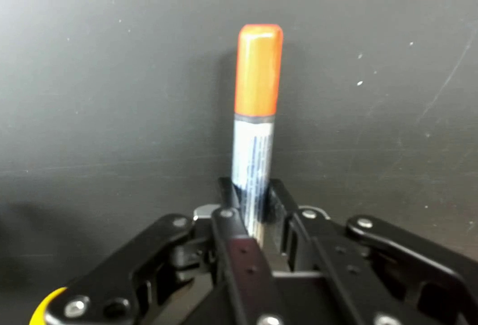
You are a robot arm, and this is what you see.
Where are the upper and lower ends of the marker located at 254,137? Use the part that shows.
261,24 and 247,244

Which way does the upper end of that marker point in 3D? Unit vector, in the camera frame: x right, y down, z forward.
x=0.04, y=-0.94, z=-0.35

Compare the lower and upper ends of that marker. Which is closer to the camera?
The upper end.

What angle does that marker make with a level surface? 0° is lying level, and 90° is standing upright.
0°.

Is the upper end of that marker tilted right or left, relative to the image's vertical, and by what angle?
Right by 4°.

